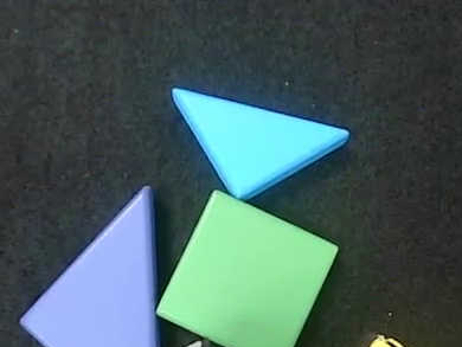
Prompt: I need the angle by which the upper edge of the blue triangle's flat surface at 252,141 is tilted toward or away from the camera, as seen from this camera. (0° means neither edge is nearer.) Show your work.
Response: Normal (right, down, forward): (-0.02, -0.26, -0.97)
Result: away by 18°

